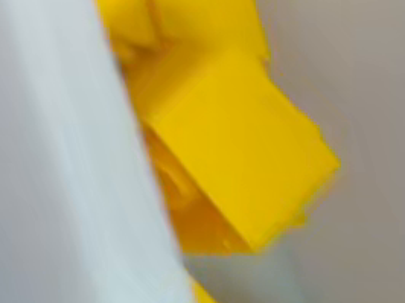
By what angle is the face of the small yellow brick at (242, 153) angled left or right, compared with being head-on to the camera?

42° right

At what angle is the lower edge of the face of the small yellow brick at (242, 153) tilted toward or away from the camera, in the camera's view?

15° toward

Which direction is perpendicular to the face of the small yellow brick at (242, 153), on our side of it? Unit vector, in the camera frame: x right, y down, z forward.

[0.64, -0.19, -0.75]

